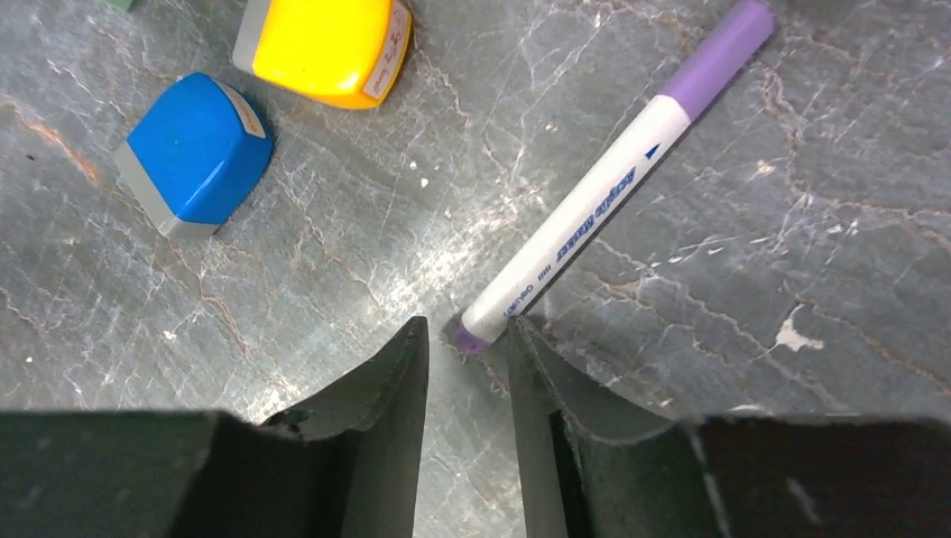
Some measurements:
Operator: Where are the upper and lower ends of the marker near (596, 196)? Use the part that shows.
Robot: (767, 5) and (460, 348)
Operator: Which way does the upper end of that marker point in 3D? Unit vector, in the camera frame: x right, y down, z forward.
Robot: (0.64, -0.74, -0.23)
